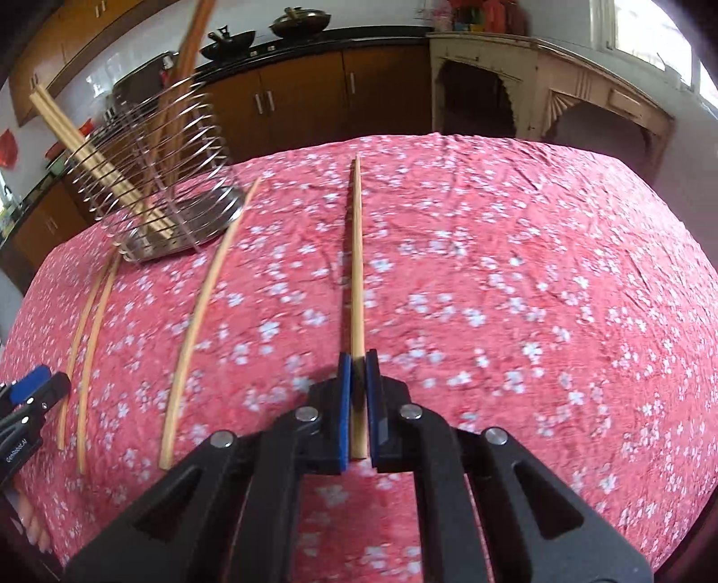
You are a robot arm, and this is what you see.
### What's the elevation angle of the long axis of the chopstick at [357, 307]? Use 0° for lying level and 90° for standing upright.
0°

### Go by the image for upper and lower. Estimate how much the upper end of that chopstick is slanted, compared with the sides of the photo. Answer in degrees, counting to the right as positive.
0

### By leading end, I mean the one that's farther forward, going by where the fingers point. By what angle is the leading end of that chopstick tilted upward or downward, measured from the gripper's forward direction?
up by 37°

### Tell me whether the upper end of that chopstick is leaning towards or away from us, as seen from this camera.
away

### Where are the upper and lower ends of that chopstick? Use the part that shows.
[356, 154] and [358, 459]

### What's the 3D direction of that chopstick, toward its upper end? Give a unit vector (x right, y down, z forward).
[-0.01, -0.79, 0.62]

